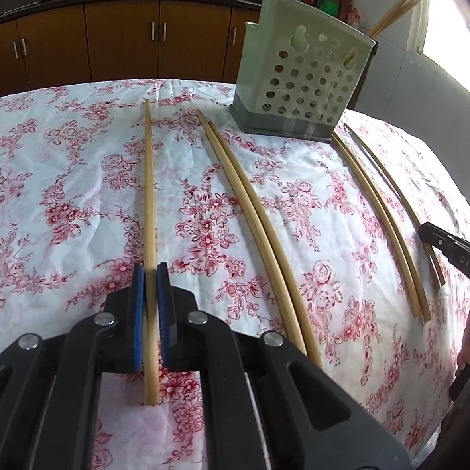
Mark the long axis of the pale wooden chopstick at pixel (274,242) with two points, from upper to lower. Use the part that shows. (209,120) and (317,370)
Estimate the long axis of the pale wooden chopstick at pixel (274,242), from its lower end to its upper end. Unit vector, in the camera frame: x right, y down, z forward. x=-0.32, y=-0.83, z=0.46
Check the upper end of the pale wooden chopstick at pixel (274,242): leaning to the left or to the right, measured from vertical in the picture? Left.
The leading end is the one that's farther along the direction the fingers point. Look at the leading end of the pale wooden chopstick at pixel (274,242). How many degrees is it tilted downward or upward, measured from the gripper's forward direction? 36° up.
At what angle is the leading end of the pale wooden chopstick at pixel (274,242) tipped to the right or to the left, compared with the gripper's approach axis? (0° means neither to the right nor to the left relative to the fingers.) 9° left.
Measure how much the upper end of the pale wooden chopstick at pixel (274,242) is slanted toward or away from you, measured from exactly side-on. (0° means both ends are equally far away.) 31° away.
